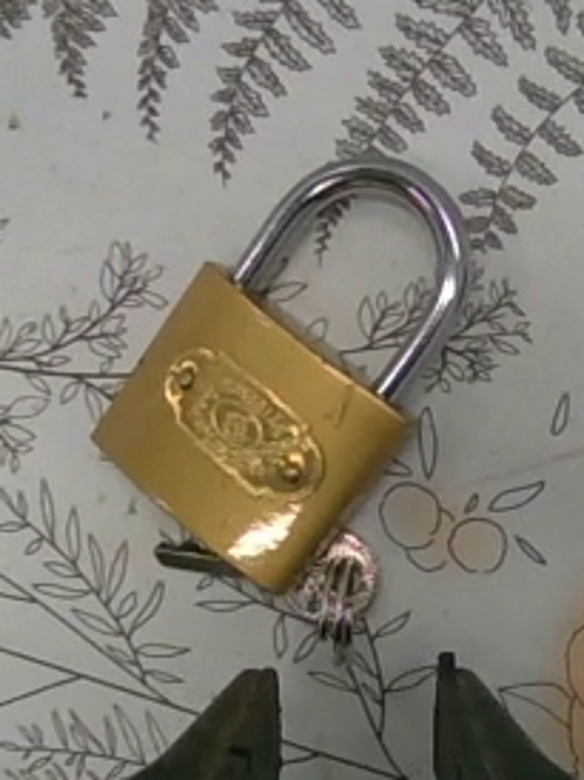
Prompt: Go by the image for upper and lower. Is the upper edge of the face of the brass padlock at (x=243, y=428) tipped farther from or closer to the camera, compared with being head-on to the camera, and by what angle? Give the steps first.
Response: Normal (right, down, forward): [-0.26, 0.00, -0.96]
Result: 2° closer

